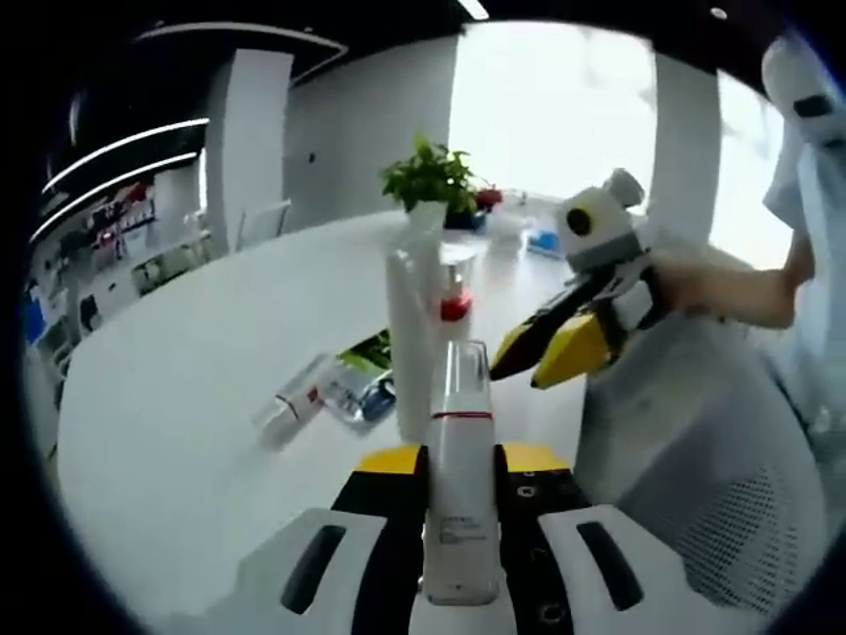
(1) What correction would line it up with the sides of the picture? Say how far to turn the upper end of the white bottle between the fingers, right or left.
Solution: Turn it right by 1°
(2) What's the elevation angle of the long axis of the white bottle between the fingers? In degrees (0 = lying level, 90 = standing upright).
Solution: 9°
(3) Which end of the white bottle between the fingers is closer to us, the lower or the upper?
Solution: Lower
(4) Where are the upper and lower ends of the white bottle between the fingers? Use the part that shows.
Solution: (459,340) and (464,605)
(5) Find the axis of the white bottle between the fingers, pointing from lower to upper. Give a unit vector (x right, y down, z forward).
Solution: (0.08, -0.62, 0.78)
